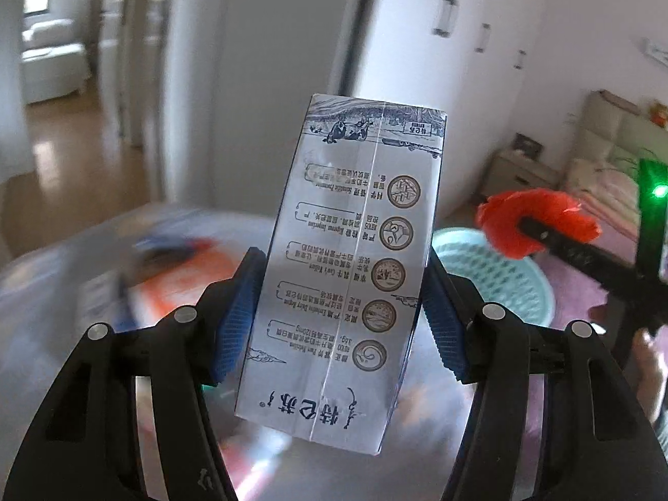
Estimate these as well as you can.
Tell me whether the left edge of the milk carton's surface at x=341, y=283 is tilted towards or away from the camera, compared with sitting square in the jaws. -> Away
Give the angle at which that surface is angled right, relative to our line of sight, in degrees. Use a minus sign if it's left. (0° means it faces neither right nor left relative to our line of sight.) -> -8
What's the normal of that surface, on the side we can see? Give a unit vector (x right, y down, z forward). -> [-0.16, -0.18, -0.97]
